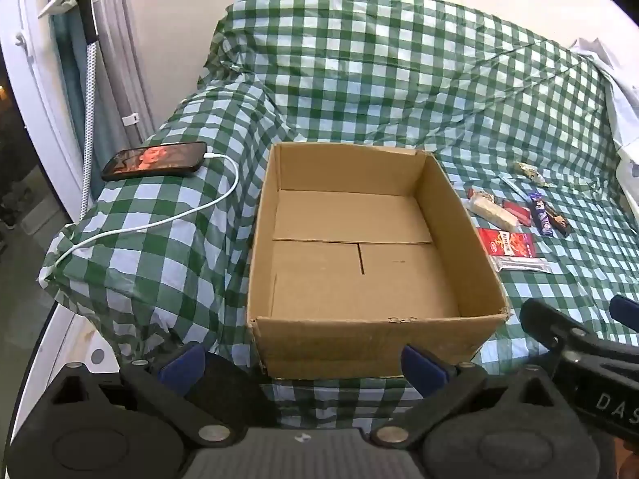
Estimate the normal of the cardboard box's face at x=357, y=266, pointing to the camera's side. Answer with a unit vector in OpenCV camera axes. [0.05, -0.70, -0.72]
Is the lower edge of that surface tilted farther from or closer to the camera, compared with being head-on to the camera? Closer
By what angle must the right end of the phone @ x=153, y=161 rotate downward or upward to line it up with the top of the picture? Turn it down by 6 deg
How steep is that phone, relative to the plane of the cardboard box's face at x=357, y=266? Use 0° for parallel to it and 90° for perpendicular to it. 4 deg
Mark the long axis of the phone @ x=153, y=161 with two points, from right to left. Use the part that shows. x=207, y=156 and x=101, y=168
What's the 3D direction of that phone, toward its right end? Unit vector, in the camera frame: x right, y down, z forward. [0.99, 0.00, 0.16]
